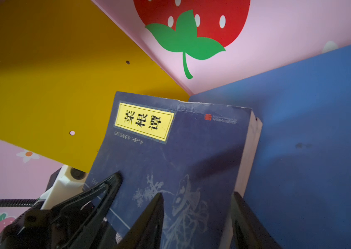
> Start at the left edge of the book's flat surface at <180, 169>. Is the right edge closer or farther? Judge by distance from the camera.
Closer
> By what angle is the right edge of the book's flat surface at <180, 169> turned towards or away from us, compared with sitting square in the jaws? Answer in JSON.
{"direction": "towards", "degrees": 27}
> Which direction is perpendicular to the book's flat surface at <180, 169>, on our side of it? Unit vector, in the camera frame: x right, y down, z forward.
[-0.58, -0.27, -0.77]
